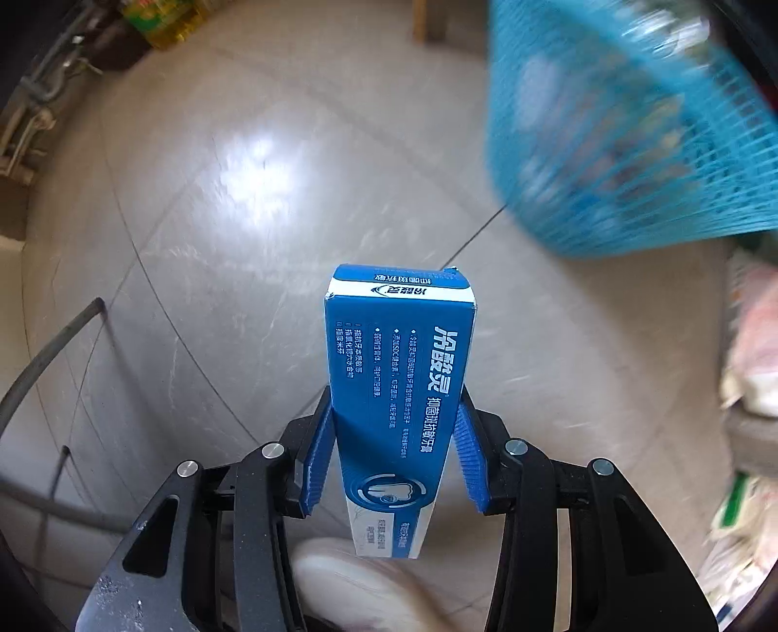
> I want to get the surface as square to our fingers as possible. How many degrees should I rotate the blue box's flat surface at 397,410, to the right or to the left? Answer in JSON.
{"turn": "left", "degrees": 1}
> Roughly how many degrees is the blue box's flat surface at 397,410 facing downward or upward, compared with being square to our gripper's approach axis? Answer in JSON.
{"direction": "down", "degrees": 7}
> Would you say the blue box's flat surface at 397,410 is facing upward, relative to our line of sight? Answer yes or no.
no
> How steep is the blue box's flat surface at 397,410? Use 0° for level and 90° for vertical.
27 degrees
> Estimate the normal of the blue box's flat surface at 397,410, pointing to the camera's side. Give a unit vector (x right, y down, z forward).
[-0.01, 0.36, -0.93]
